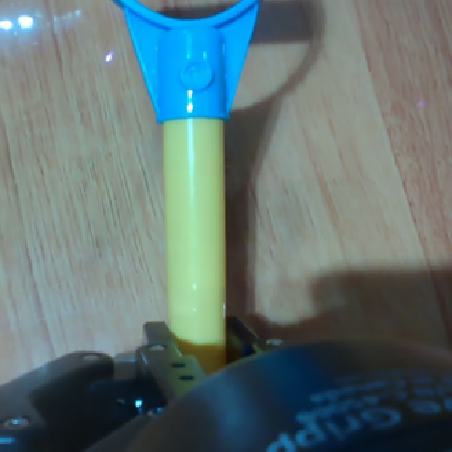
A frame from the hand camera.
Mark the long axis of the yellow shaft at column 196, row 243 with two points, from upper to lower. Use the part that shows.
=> column 197, row 118 and column 195, row 372
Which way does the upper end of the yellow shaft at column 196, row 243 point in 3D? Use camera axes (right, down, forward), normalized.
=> [0.01, -1.00, -0.01]
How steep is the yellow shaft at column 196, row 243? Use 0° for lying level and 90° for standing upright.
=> 14 degrees.
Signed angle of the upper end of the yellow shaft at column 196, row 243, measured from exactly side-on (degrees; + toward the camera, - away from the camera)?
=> 2
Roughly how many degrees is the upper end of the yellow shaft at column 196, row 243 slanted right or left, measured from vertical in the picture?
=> 0 degrees.
